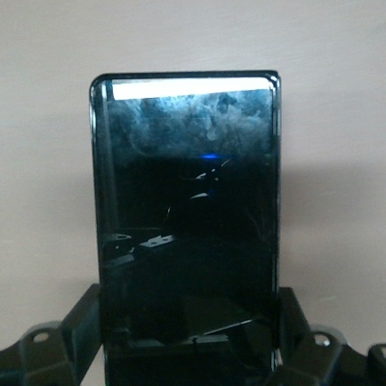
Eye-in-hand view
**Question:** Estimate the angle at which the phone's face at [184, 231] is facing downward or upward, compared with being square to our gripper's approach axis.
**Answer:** 0°

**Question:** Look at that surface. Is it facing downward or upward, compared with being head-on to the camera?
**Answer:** down

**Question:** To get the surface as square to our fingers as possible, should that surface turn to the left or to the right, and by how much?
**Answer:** turn it 1° right

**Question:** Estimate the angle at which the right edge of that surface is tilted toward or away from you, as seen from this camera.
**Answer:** 6° toward

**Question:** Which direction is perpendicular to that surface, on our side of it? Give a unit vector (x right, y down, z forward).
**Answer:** [-0.07, 0.18, -0.98]

